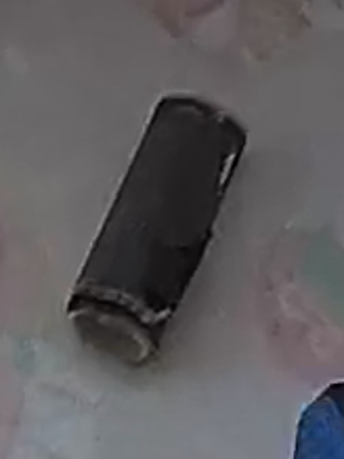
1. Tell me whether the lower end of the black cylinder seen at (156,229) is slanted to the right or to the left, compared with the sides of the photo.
To the left.
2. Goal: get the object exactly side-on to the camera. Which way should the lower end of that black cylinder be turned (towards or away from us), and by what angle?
Turn it away from us by 33°.
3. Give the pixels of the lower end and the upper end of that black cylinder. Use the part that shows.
(104,356) and (207,101)
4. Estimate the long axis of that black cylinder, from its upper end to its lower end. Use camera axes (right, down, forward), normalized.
(-0.30, 0.78, -0.55)
